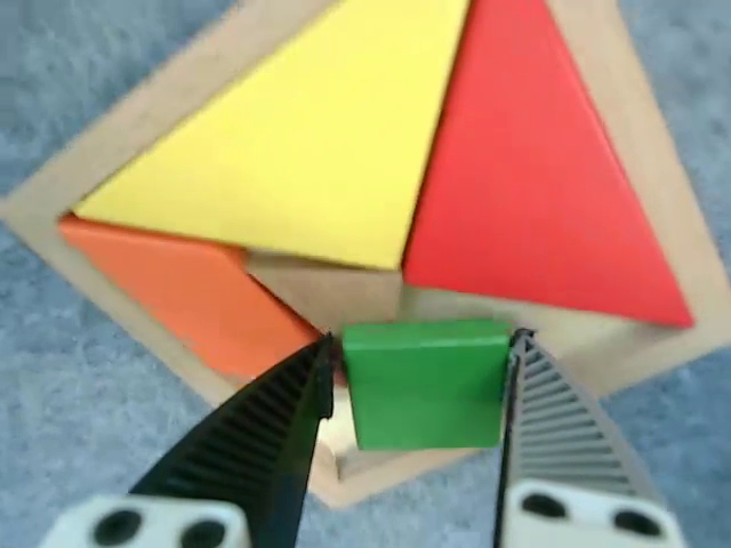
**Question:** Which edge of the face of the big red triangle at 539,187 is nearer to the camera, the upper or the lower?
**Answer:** Upper.

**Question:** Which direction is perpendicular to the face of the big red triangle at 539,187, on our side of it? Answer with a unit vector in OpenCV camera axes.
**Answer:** x=-0.01, y=0.49, z=-0.87

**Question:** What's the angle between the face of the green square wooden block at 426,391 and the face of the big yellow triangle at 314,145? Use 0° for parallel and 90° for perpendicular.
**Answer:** 1 deg.

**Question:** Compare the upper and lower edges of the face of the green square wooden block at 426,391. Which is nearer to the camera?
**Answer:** Upper.

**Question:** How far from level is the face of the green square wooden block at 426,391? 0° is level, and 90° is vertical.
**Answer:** 0 deg.

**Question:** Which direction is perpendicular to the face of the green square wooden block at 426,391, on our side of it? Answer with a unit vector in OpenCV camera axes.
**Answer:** x=-0.02, y=0.52, z=-0.86

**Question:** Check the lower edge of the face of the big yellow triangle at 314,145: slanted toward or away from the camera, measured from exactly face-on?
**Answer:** Away.

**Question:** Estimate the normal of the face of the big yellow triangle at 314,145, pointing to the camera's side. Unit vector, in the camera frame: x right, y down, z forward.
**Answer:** x=-0.03, y=0.50, z=-0.87

